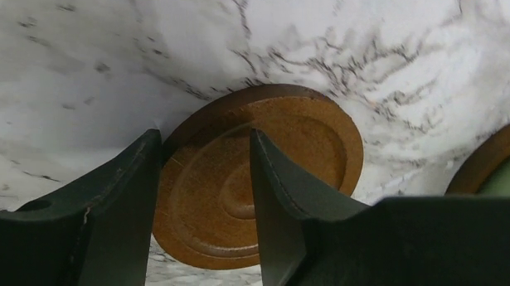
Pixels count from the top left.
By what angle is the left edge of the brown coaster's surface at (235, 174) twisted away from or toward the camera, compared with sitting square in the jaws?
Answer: 17° toward
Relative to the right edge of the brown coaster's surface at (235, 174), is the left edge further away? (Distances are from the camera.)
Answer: no
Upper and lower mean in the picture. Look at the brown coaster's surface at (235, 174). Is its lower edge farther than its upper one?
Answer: yes
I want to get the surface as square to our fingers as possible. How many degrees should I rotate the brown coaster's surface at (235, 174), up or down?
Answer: turn it 21° down
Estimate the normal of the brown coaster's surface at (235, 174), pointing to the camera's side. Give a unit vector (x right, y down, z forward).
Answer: [0.37, 0.57, -0.73]
